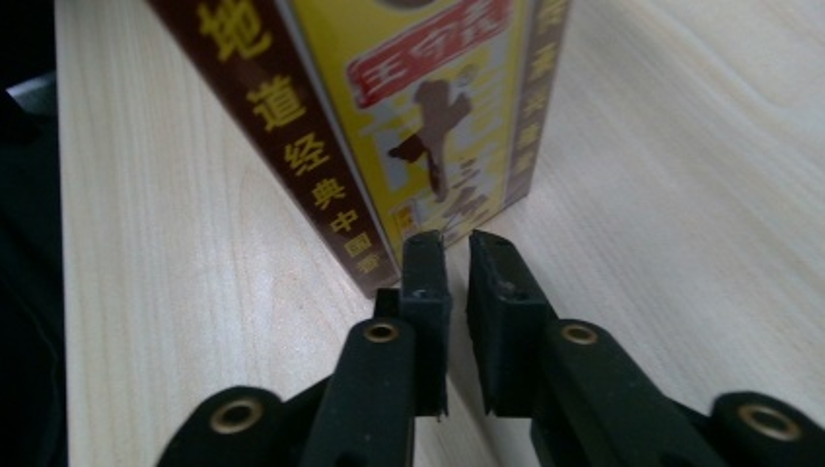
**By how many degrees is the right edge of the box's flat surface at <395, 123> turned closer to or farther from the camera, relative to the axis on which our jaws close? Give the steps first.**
Normal (right, down, forward): x=0.54, y=0.71, z=-0.45
Line between the fingertips: x=1.00, y=0.01, z=0.01
Result: 33° farther

